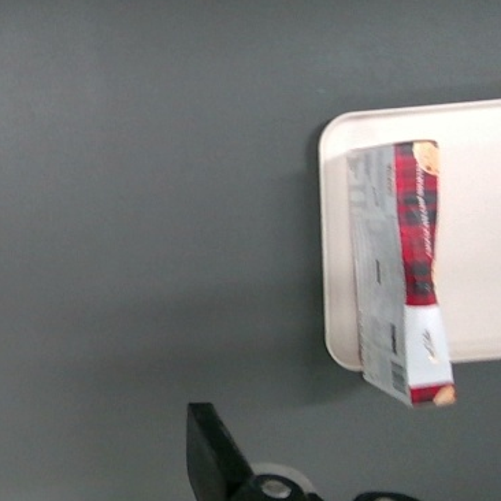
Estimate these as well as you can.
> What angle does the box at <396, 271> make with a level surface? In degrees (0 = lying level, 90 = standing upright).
0 degrees
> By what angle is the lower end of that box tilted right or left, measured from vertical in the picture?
right by 2 degrees
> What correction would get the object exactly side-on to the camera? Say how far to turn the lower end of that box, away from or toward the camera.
turn it toward the camera by 12 degrees
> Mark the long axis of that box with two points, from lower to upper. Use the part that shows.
<400, 403> and <392, 143>
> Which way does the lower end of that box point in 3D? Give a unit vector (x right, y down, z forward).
(0.05, 0.98, 0.16)
